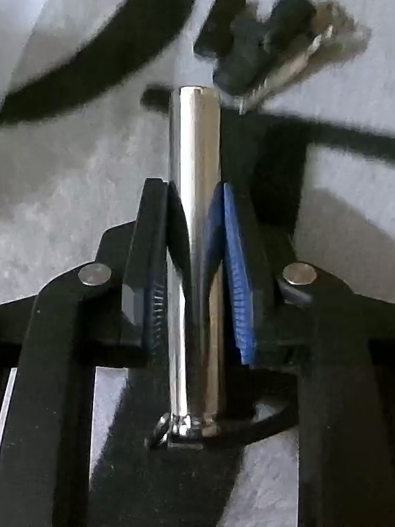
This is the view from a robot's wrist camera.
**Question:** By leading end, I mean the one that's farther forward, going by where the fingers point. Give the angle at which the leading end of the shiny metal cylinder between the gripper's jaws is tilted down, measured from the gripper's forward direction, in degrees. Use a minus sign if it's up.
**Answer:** -52

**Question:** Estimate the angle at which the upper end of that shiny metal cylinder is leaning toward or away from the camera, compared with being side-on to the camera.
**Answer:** 0 degrees

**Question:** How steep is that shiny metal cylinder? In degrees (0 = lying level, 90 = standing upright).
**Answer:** 16 degrees

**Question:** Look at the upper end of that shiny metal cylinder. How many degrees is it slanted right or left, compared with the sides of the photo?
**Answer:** 0 degrees

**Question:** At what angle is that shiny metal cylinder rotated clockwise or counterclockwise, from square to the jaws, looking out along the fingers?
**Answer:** 1 degree counterclockwise

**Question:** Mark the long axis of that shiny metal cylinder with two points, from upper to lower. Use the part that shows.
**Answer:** 193,87 and 196,439

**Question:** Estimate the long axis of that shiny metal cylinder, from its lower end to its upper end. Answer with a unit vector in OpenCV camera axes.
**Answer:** x=-0.01, y=-1.00, z=0.00

